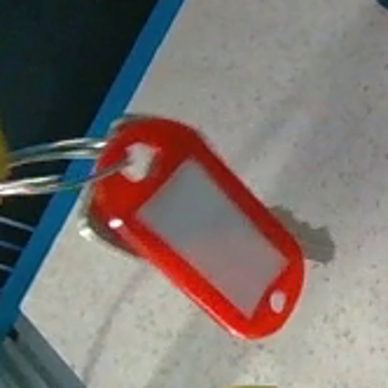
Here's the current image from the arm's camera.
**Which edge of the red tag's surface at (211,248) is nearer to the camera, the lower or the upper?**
Upper

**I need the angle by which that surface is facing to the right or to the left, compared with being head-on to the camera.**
Right by 21 degrees

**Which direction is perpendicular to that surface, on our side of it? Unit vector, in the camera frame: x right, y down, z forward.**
x=0.33, y=0.24, z=-0.91

